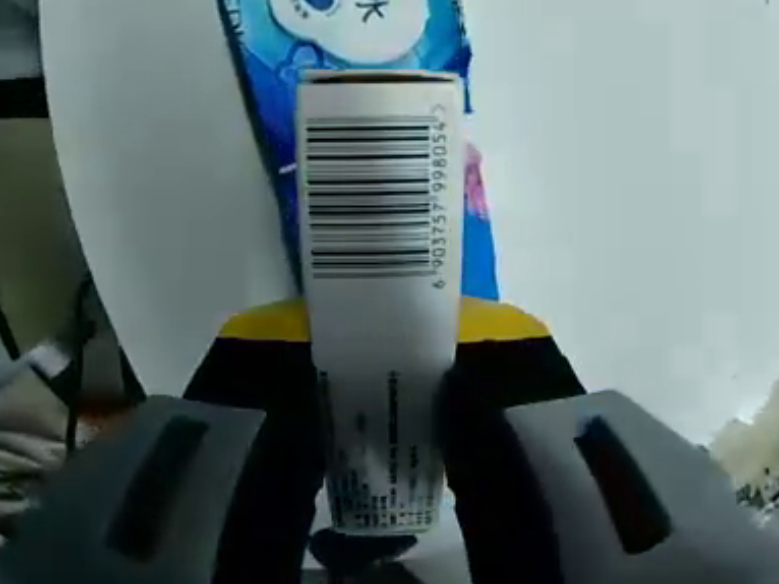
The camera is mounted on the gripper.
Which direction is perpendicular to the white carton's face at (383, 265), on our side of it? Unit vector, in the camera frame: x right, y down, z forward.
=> [0.07, 0.38, -0.92]
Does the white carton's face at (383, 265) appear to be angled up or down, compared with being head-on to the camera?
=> down
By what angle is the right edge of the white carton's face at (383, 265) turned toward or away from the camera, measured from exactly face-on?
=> away by 4°
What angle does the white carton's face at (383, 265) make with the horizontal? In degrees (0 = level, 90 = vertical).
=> 2°
